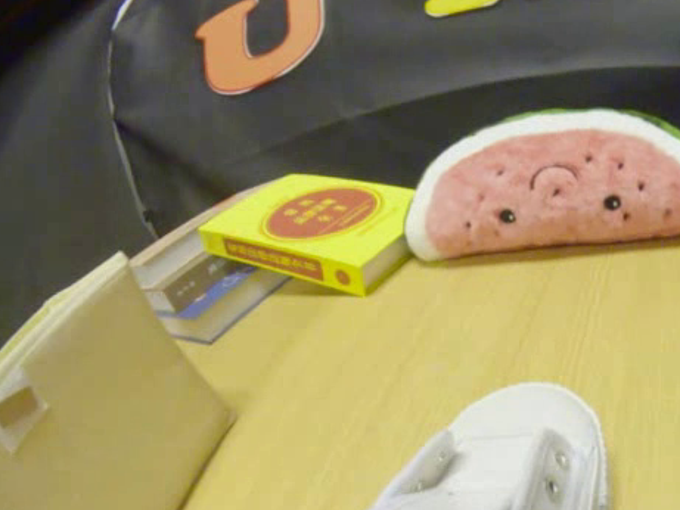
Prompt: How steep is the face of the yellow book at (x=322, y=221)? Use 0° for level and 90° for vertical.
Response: 25°.

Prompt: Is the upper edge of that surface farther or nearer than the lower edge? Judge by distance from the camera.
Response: Farther.

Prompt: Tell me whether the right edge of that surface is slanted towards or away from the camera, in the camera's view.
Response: Towards the camera.

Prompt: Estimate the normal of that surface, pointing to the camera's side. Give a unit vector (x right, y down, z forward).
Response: (-0.12, -0.79, -0.60)

